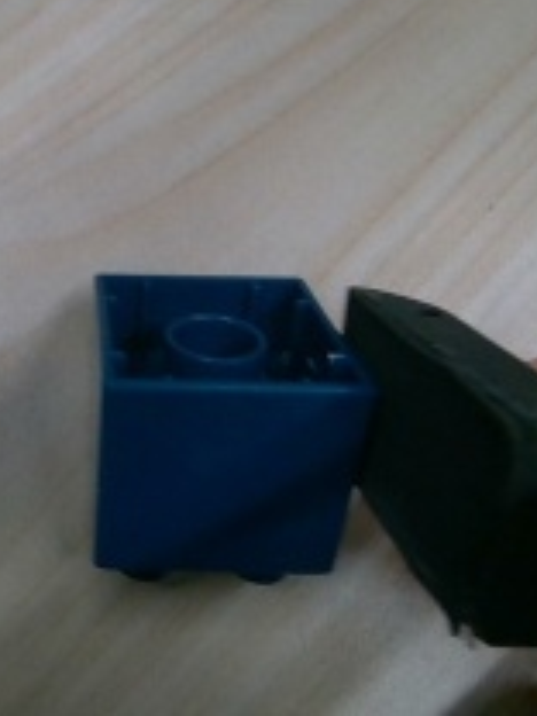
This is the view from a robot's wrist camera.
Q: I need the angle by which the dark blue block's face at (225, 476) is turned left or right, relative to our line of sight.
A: 18 degrees right
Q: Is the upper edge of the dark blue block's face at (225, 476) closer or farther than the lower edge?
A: Closer
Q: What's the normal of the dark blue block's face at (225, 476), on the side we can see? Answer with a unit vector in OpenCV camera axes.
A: x=0.32, y=0.41, z=-0.86
